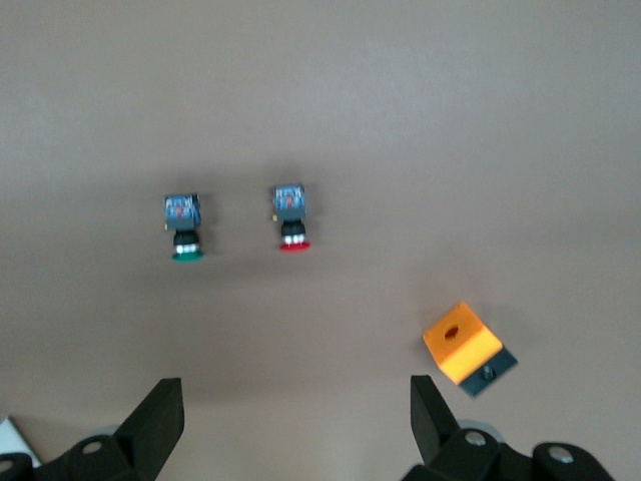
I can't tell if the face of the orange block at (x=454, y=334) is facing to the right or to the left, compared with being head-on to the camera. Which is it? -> left
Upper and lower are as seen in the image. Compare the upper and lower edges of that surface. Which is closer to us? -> lower
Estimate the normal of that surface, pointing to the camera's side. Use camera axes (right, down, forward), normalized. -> x=-0.71, y=-0.68, z=-0.19
